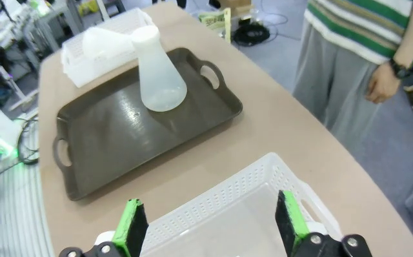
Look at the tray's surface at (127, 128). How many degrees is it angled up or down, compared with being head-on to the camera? up by 39 deg
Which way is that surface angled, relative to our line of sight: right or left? left
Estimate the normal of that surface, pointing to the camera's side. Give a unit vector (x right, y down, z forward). (-0.11, -0.58, -0.80)
